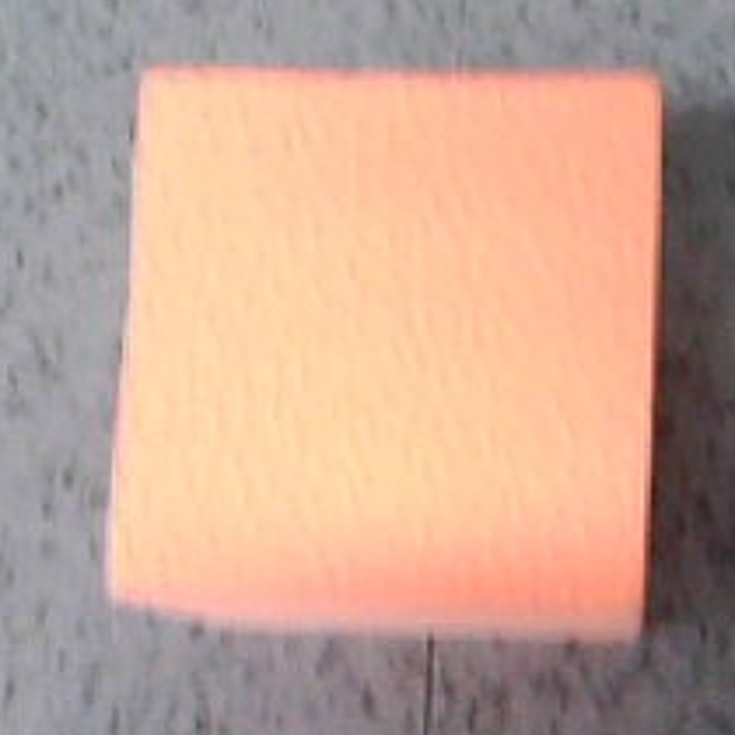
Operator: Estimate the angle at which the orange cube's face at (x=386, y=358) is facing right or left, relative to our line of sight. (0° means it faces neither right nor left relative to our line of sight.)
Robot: 7 degrees left
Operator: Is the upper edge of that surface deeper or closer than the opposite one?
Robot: deeper
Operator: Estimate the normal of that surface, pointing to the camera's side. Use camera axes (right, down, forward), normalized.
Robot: [-0.13, -0.23, -0.96]
